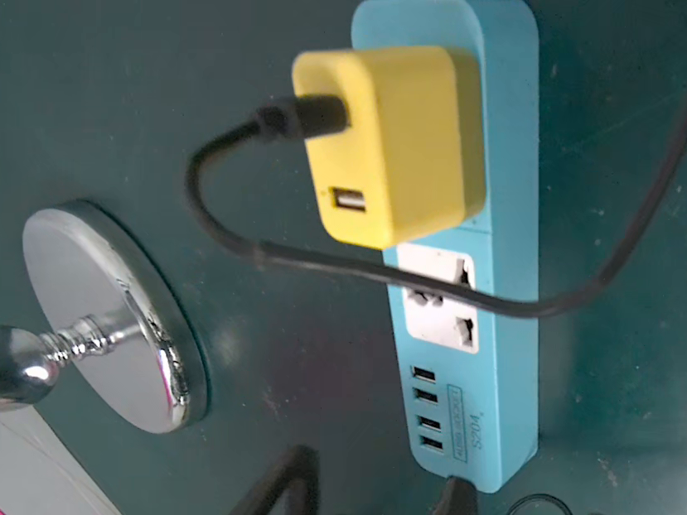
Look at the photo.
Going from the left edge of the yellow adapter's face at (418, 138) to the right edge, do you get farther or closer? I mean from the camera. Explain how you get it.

Normal (right, down, forward): [0.61, 0.08, -0.79]
Result: farther

